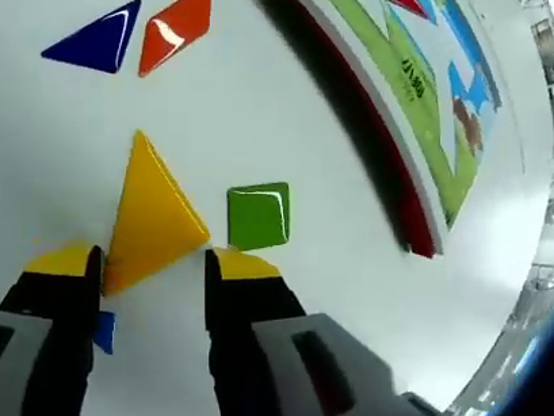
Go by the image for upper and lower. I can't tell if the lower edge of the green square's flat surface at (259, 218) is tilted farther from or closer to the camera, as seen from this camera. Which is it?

Farther from the camera.

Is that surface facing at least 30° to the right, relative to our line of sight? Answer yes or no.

No.

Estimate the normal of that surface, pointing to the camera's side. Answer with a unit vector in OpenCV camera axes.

x=0.41, y=0.16, z=-0.90

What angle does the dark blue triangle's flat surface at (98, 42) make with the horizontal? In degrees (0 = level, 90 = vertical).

0°.

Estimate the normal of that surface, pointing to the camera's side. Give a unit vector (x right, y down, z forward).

x=0.41, y=0.16, z=-0.90

